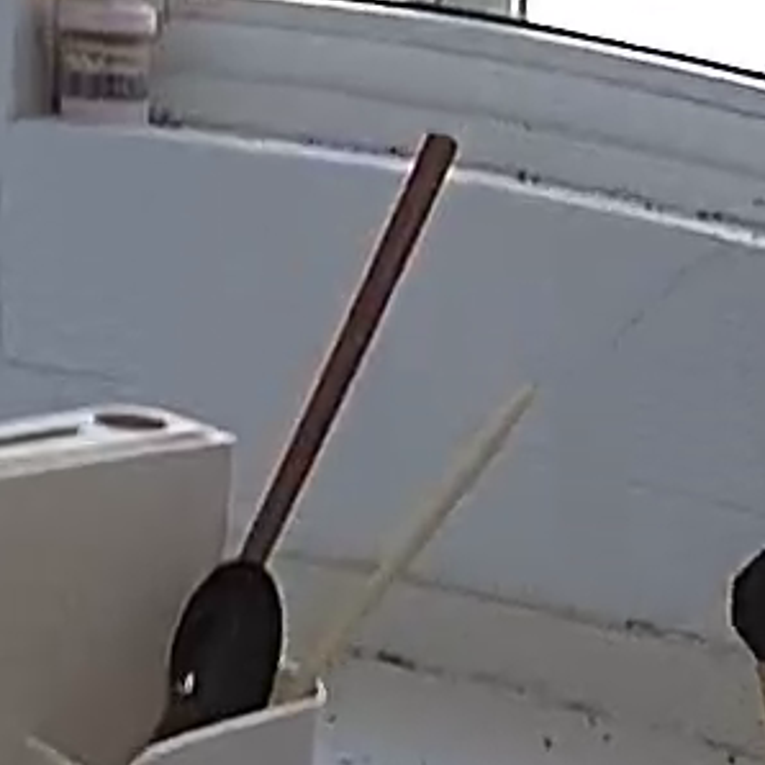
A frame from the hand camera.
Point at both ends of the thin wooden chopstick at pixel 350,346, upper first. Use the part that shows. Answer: 446,133 and 249,559
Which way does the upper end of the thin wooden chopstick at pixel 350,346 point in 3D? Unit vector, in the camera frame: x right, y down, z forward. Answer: (0.43, -0.89, 0.16)
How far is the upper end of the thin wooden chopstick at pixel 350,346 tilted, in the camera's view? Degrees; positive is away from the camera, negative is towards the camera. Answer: 10
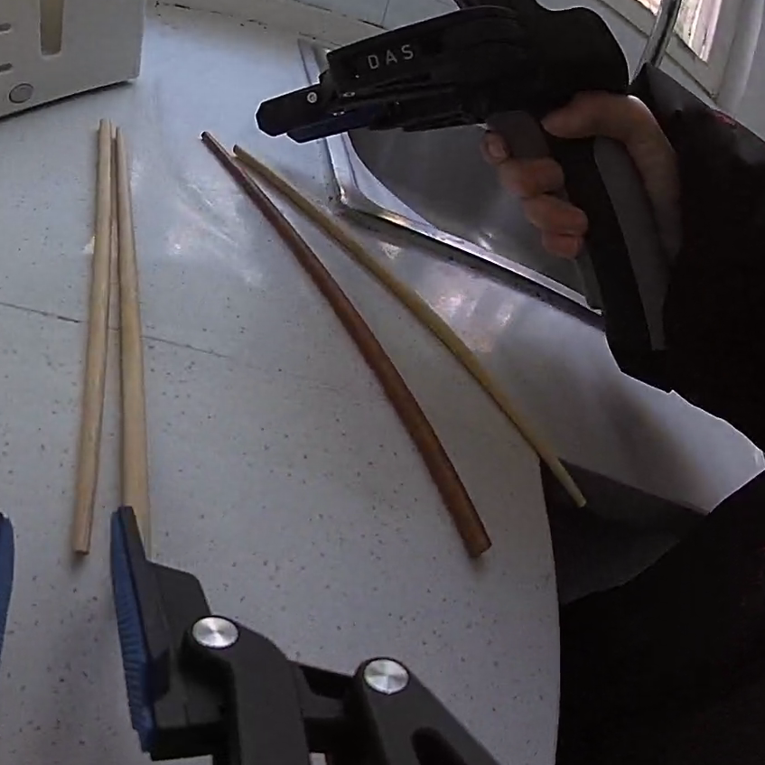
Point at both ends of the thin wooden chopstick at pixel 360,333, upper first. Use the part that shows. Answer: 203,133 and 482,553
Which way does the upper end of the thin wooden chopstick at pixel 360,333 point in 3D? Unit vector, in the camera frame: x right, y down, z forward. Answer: (-0.50, -0.77, 0.40)
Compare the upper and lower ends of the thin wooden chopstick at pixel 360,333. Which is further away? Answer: the upper end
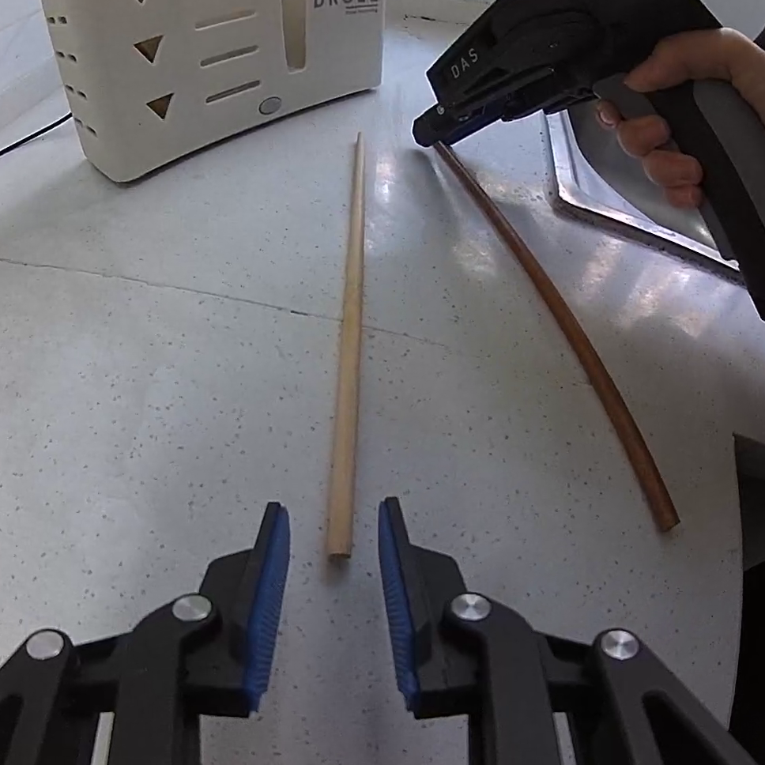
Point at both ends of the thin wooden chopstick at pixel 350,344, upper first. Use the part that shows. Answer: 361,132 and 337,557
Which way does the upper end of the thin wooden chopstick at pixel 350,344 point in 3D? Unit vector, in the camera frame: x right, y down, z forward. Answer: (0.01, -0.82, 0.57)
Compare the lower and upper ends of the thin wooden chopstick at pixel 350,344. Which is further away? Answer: the upper end
